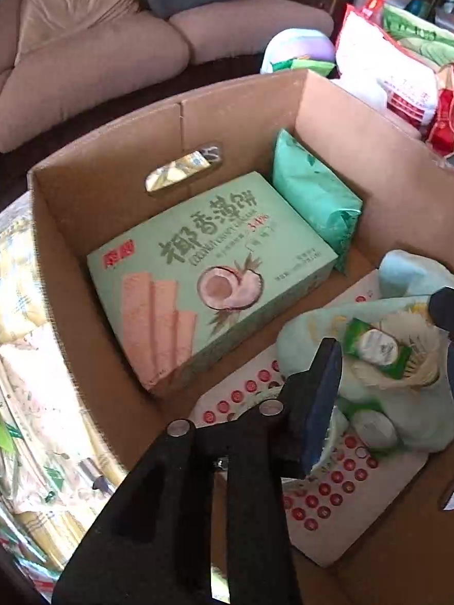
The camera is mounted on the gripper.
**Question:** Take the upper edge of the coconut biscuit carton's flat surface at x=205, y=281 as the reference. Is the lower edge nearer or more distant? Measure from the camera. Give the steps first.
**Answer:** Normal (right, down, forward): [-0.07, -0.44, -0.89]
Result: nearer

